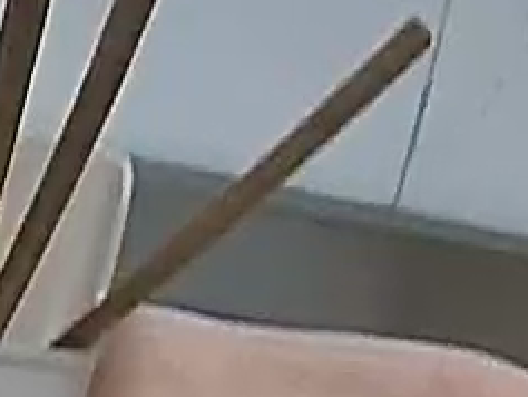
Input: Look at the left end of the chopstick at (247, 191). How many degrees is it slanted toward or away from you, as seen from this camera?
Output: 33° away from me
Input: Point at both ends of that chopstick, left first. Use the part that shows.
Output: (60, 352) and (428, 27)
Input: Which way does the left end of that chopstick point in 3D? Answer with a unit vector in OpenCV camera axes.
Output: [-0.65, 0.55, 0.52]
